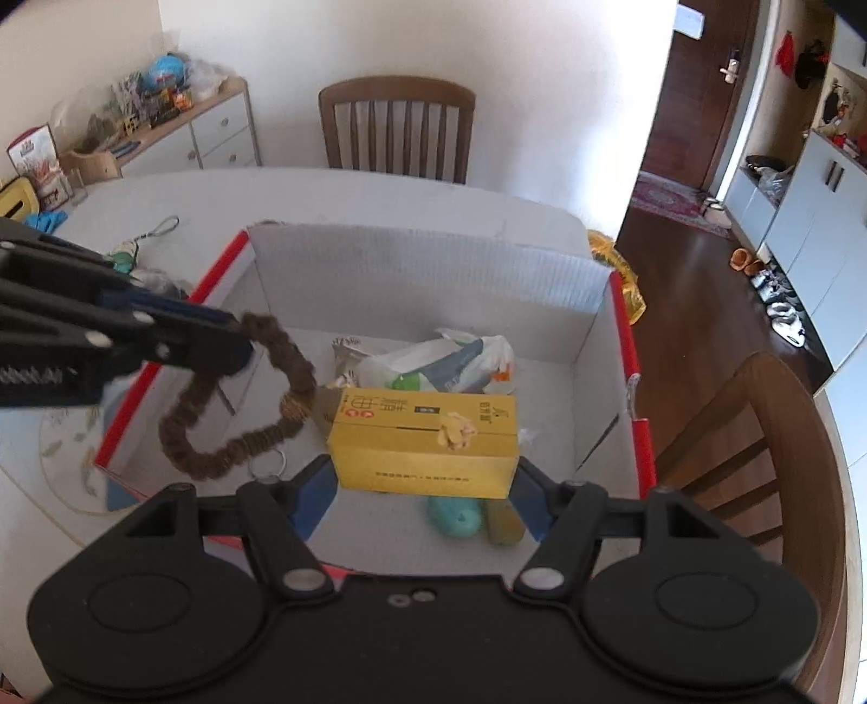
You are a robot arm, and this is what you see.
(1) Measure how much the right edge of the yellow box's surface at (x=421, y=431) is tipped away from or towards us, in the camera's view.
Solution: Towards by 1 degree.
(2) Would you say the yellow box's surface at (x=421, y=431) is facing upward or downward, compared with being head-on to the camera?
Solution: Up.
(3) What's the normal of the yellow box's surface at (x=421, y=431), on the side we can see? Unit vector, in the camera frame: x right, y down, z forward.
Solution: x=0.00, y=-0.72, z=-0.69
